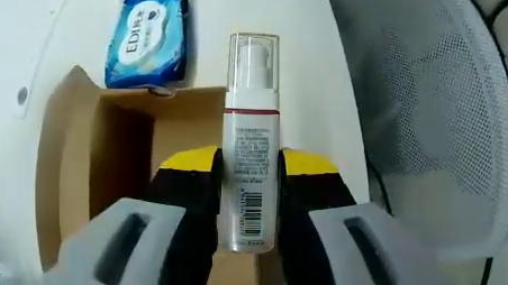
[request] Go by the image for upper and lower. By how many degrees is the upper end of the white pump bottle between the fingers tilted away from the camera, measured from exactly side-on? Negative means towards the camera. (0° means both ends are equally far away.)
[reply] -1
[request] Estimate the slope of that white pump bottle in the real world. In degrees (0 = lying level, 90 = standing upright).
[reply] 9 degrees
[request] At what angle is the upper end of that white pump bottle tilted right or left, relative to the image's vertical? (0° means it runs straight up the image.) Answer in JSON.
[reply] {"direction": "right", "degrees": 2}
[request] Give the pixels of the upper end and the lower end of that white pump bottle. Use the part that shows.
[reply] x=253, y=33 and x=246, y=252
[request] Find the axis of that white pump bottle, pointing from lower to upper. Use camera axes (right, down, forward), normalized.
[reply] x=0.03, y=-1.00, z=-0.01
